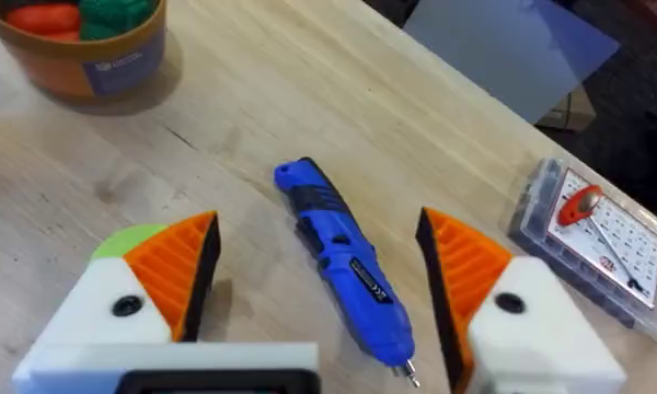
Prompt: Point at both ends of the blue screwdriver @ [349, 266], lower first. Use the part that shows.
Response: [415, 388] and [292, 159]

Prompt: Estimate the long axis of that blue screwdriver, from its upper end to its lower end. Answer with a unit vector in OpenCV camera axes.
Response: (0.46, 0.84, -0.27)

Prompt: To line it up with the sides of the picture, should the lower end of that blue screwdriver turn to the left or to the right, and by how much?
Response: turn it 28 degrees to the left

